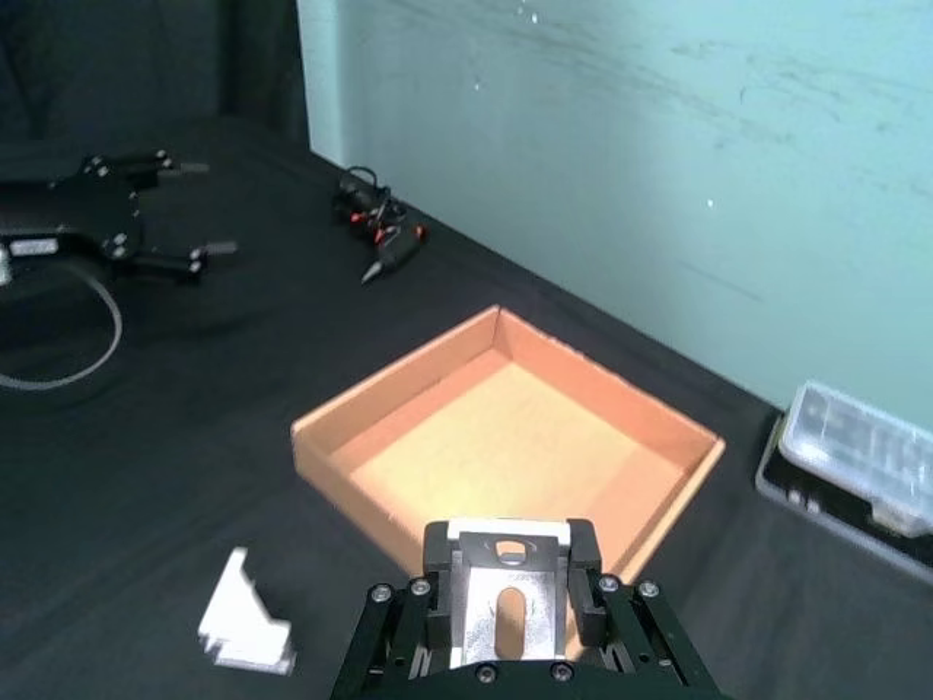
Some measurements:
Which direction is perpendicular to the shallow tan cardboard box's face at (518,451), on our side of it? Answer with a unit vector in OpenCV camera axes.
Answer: (0.15, -0.77, -0.62)
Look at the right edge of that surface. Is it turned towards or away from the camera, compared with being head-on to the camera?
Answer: away from the camera
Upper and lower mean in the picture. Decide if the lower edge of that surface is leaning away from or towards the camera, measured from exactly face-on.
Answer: towards the camera
